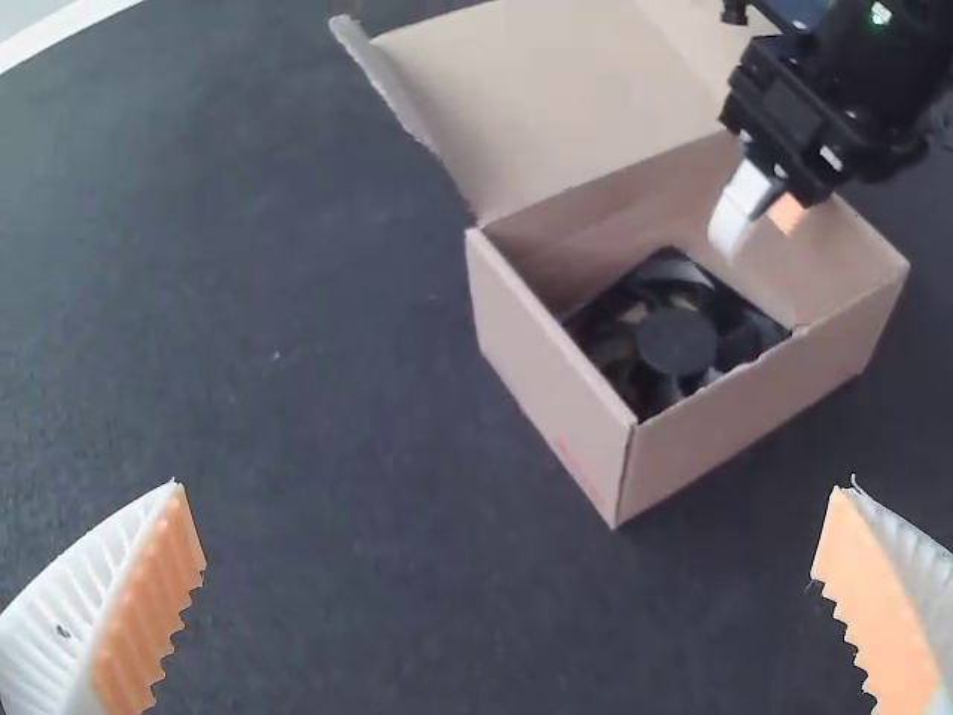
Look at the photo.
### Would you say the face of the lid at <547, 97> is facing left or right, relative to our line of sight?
right

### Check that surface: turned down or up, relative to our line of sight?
up

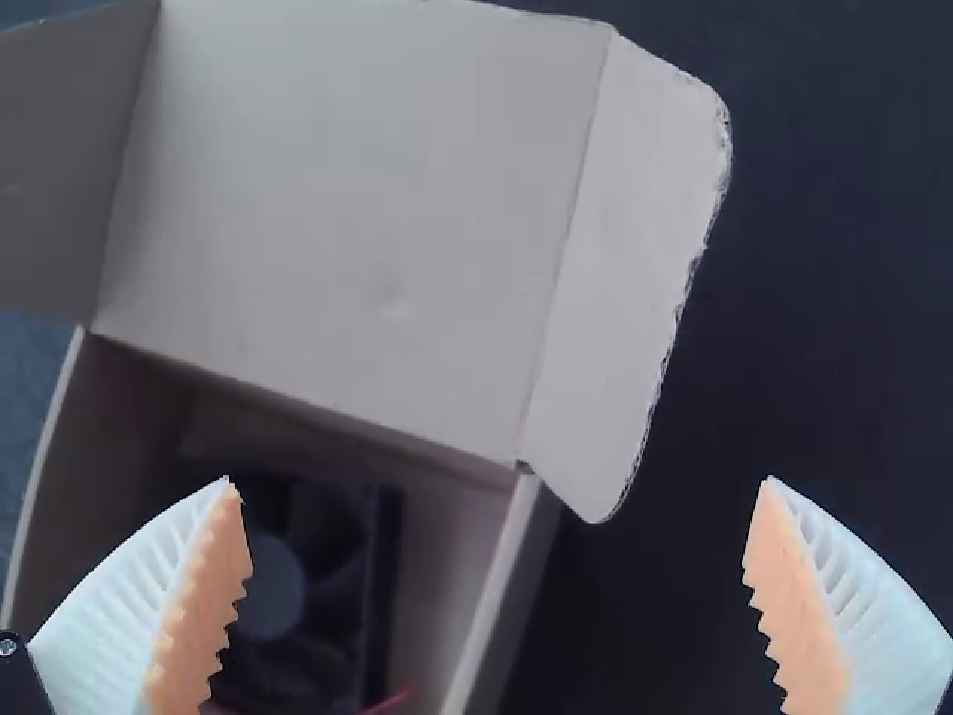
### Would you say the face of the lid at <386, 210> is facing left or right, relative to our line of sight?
left

